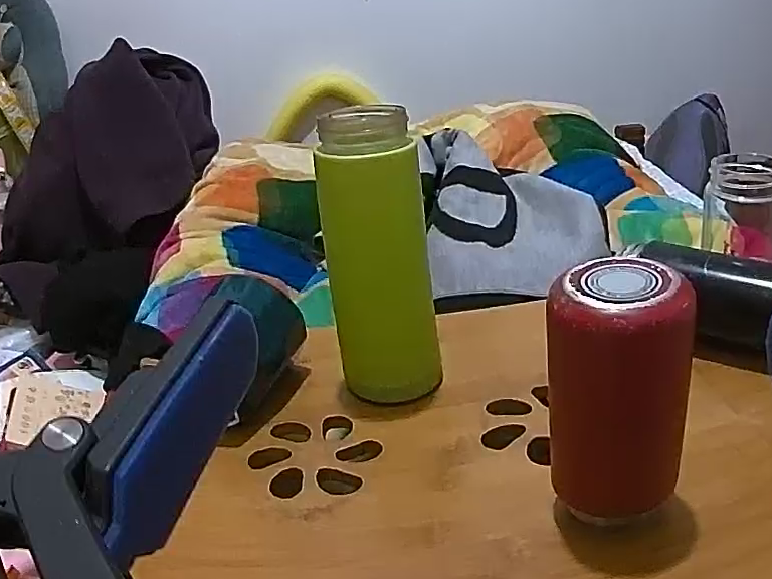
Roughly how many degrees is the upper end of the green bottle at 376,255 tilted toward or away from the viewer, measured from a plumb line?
Away by 1°.
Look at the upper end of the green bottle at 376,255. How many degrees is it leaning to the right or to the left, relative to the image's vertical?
Left by 8°.
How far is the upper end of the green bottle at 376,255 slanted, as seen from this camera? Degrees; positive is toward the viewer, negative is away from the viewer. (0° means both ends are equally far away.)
23
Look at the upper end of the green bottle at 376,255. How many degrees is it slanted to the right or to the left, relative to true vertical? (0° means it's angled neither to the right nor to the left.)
0°.
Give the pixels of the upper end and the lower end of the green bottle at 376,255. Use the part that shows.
359,104 and 399,405
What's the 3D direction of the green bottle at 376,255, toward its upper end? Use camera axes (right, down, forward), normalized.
x=-0.12, y=-0.90, z=-0.42
